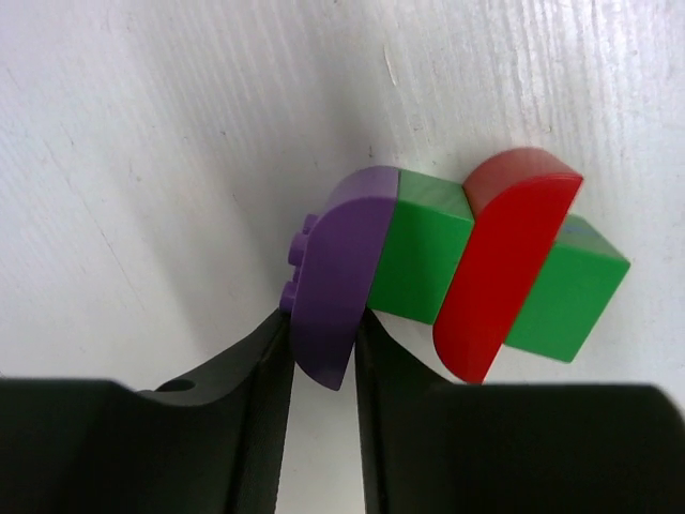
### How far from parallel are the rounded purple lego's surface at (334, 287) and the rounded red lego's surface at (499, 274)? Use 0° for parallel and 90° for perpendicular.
4°.

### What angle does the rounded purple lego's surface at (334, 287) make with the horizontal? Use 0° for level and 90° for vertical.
5°.

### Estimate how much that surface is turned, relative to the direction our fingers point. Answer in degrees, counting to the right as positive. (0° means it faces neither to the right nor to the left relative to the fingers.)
-6

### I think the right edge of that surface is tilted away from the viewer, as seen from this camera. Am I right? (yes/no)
No.

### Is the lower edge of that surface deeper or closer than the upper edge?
Deeper.

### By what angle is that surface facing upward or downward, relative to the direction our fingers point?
21° upward.

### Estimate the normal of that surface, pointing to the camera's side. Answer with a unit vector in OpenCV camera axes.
x=-0.11, y=0.48, z=-0.87

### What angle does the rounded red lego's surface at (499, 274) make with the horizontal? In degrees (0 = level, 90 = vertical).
1°.

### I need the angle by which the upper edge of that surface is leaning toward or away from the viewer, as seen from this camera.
29° toward the viewer.

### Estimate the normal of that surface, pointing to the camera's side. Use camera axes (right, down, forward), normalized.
x=-0.15, y=0.44, z=-0.89

